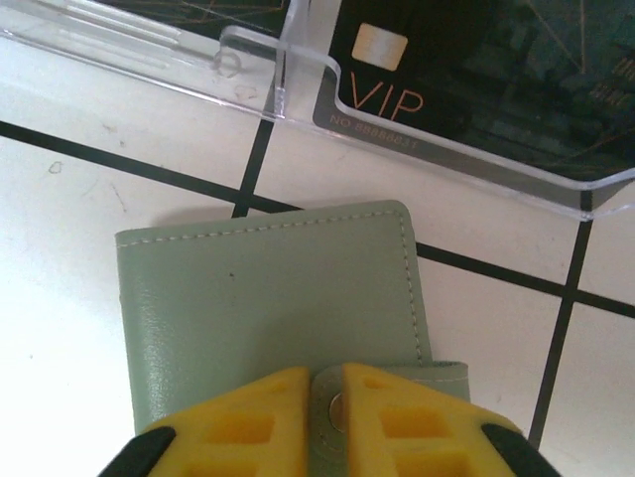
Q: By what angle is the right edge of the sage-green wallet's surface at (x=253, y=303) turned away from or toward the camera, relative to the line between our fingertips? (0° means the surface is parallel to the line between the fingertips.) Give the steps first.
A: Normal (right, down, forward): (0.05, -0.10, -0.99)
Line between the fingertips: (1.00, -0.02, -0.01)
Result: Away by 4°
